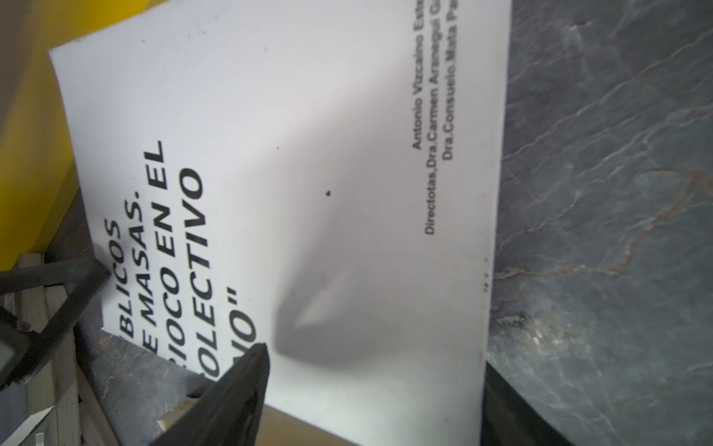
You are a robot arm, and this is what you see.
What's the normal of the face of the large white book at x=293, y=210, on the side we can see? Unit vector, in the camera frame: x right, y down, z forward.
x=-0.41, y=0.17, z=-0.90
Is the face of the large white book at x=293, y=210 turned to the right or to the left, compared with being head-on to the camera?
left
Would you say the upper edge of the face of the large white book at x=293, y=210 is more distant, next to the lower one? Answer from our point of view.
nope
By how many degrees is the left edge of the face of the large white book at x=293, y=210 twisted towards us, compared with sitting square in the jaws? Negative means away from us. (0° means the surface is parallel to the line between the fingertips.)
-24
